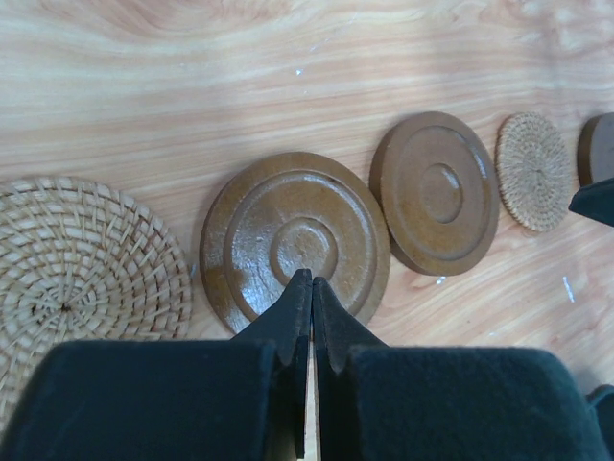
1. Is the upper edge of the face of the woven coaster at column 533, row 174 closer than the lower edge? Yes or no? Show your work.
Normal (right, down, forward): (0.44, -0.09, -0.90)
Result: No.
